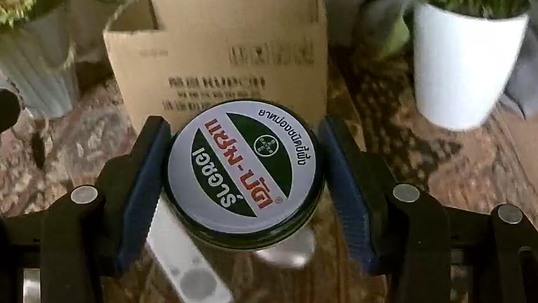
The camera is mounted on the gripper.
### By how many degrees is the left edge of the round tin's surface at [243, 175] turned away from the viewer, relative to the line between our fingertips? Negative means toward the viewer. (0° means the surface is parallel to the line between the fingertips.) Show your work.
Normal (right, down, forward): [-0.06, -0.39, -0.92]
Line between the fingertips: [1.00, -0.01, 0.07]
Result: 7

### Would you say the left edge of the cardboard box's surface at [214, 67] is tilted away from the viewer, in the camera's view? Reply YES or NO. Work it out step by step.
Normal (right, down, forward): [-0.07, 0.74, -0.67]
Result: YES

